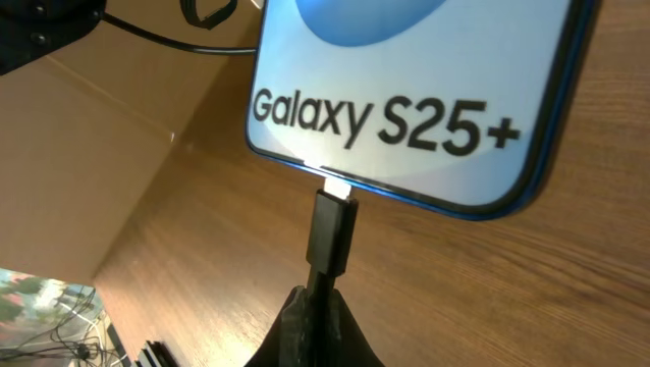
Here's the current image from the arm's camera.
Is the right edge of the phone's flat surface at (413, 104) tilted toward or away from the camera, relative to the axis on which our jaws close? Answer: toward
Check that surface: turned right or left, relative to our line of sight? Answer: left
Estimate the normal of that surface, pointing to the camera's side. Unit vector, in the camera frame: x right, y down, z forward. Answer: (-0.59, -0.04, -0.81)
